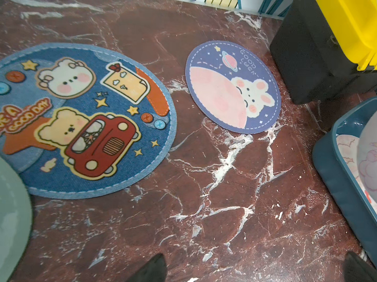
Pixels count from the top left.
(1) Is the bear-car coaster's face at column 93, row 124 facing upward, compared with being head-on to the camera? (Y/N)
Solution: Y
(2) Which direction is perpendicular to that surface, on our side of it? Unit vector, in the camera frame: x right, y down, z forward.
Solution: [0.12, -0.40, -0.91]
